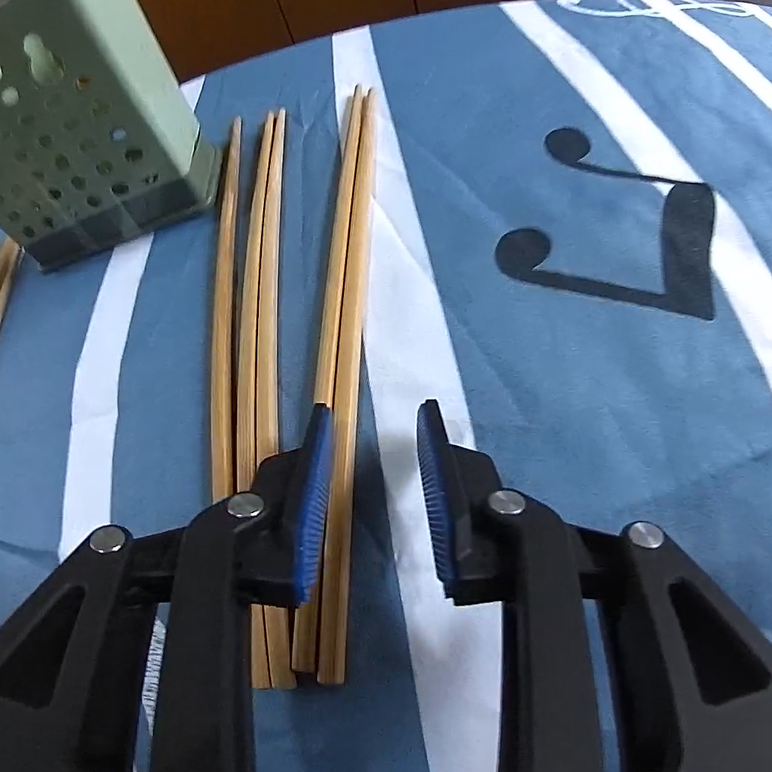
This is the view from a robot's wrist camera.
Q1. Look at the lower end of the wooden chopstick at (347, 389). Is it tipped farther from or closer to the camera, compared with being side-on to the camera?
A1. Closer.

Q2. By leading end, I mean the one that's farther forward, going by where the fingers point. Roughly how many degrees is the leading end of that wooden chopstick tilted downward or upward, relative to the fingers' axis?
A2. Up by 42°.

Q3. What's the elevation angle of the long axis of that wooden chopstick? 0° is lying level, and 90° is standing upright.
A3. 1°.

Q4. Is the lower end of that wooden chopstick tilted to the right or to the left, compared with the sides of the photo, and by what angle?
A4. Left by 4°.

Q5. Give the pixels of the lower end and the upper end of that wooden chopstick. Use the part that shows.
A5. (330, 684) and (372, 90)

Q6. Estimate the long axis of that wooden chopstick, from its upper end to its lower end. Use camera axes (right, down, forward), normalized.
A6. (-0.03, 0.92, -0.38)

